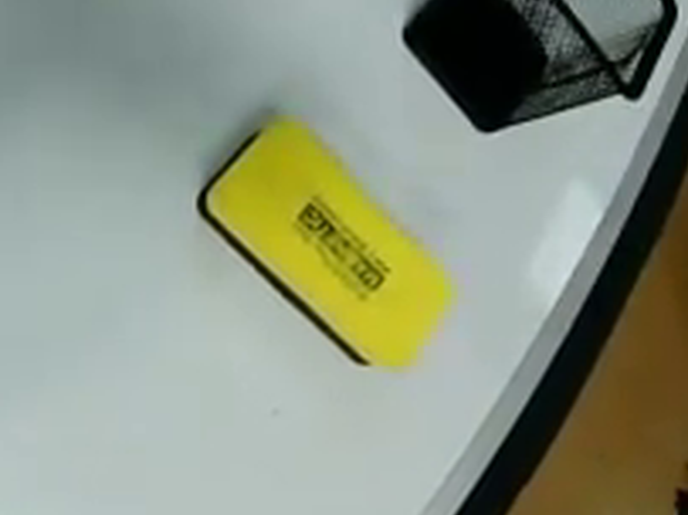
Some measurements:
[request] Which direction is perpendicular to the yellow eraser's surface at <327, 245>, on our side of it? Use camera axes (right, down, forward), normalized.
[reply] x=0.47, y=-0.06, z=-0.88
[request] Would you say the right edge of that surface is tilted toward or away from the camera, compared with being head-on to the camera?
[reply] Away.
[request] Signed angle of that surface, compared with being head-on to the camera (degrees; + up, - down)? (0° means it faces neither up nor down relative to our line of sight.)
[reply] 5
